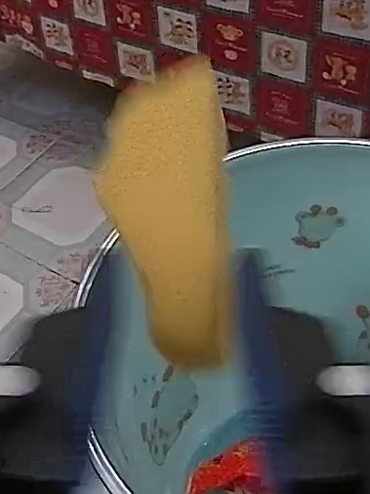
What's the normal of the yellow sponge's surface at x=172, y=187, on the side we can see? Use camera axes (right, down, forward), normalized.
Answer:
(-0.17, -0.50, -0.85)
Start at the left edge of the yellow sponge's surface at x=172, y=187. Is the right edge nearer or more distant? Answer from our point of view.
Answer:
nearer
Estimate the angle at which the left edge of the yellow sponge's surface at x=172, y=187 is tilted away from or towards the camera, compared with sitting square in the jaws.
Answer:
away from the camera by 11°
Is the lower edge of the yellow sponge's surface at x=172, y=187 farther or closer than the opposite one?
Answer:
closer
